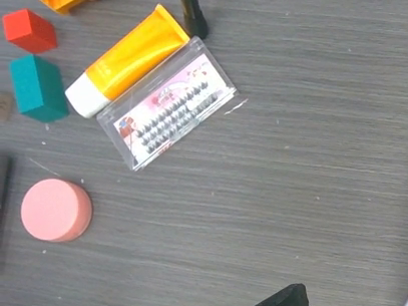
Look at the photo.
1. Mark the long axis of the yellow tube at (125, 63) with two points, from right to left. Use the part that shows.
(174, 19) and (74, 109)
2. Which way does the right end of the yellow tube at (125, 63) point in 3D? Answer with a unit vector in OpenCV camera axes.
[0.70, -0.71, -0.11]
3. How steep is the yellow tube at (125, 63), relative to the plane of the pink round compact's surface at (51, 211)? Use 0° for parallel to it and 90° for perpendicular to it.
6 deg
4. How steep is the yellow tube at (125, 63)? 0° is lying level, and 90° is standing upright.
5 deg
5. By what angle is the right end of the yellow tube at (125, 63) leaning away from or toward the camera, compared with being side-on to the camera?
toward by 5 deg
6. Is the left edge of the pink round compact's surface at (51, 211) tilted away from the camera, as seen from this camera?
yes
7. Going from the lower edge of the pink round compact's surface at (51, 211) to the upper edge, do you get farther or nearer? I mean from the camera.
farther
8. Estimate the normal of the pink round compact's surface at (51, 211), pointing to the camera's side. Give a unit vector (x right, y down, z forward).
[-0.53, -0.23, -0.82]
